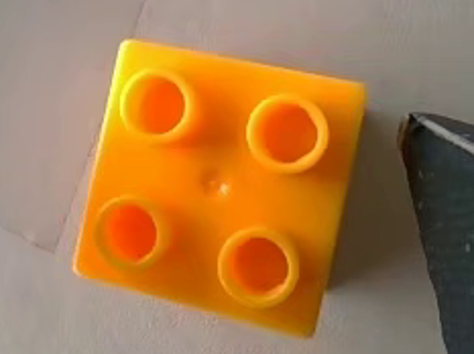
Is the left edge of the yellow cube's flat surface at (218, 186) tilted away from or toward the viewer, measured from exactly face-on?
Away from the viewer

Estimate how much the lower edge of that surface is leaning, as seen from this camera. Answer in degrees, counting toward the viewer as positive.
-2

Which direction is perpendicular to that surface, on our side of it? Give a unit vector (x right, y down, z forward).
(-0.16, 0.02, -0.99)

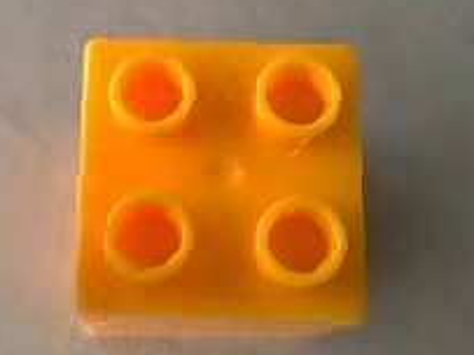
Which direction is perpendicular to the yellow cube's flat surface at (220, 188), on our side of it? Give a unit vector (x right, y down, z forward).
(0.12, -0.25, -0.96)

